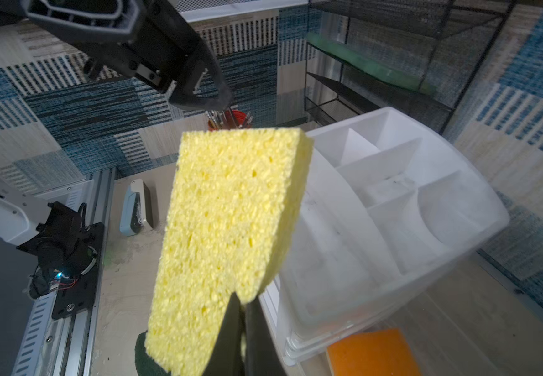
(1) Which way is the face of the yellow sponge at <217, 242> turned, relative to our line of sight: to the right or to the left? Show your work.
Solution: Normal (right, down, forward): [-0.46, -0.13, -0.88]
Result: left
